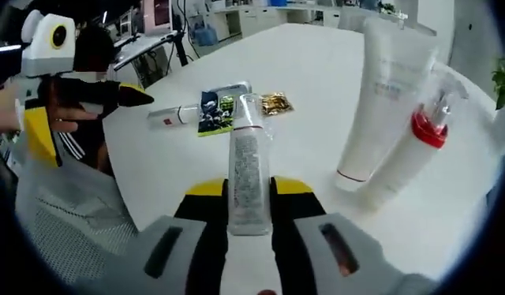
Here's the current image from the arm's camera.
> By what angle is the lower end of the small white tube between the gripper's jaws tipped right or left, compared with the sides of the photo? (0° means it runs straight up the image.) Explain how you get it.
Ends: lower 249,235; upper 246,94
Result: Right by 1°.
